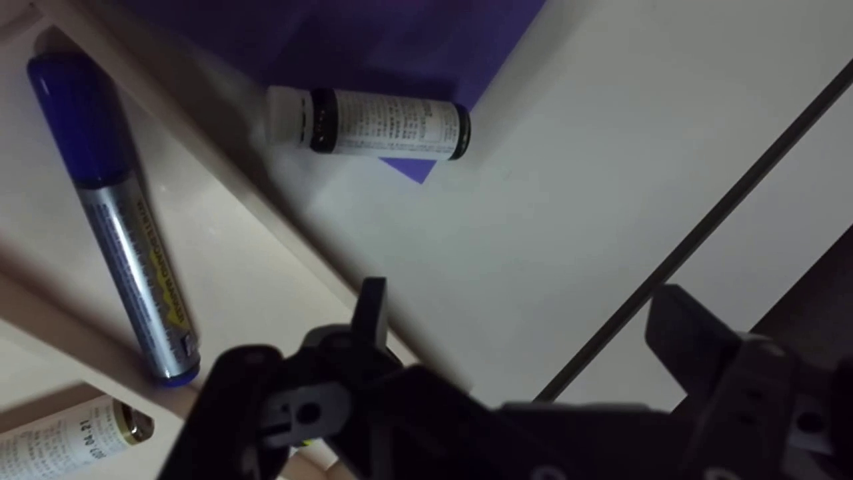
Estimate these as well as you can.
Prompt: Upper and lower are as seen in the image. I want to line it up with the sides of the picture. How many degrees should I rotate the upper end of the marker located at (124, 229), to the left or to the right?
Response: turn it 21° to the right

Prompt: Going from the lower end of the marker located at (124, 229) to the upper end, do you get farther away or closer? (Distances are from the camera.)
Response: closer

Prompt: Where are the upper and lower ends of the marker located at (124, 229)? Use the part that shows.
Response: (57, 51) and (184, 384)

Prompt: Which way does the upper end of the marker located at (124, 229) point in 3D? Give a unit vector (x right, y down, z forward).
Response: x=-0.04, y=-0.88, z=-0.48

